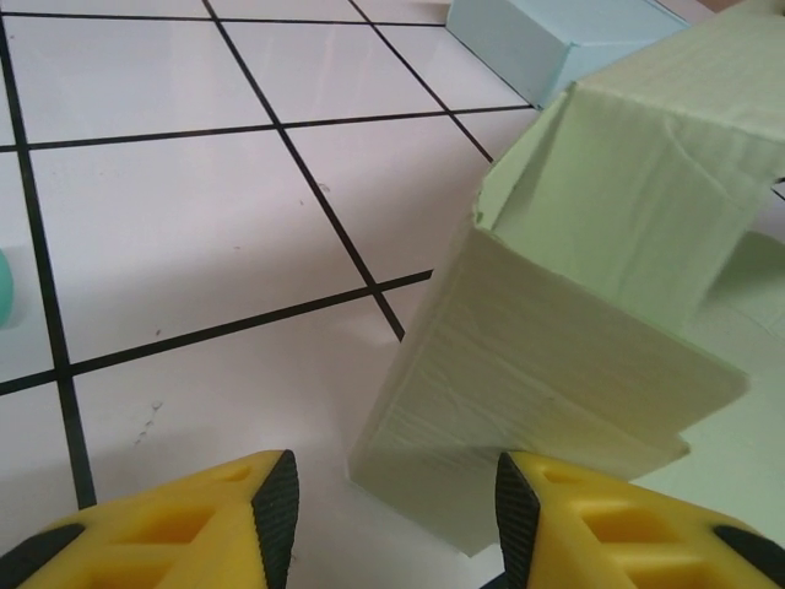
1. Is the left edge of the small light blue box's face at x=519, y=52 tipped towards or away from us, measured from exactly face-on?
away
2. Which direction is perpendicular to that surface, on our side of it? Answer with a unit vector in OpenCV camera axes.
x=-0.82, y=0.30, z=-0.49
